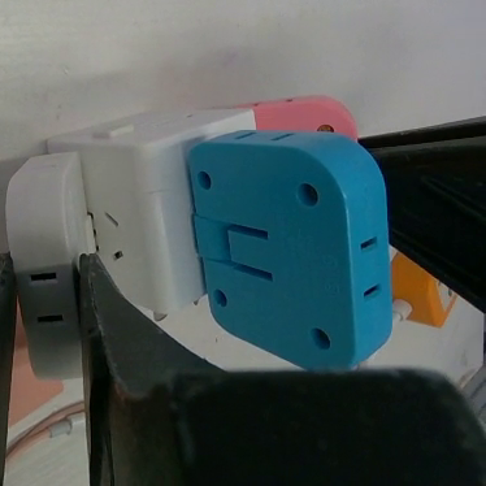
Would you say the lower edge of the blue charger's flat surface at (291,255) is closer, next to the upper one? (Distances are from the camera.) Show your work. Normal (right, down, forward): (-0.66, 0.31, -0.68)
Result: No
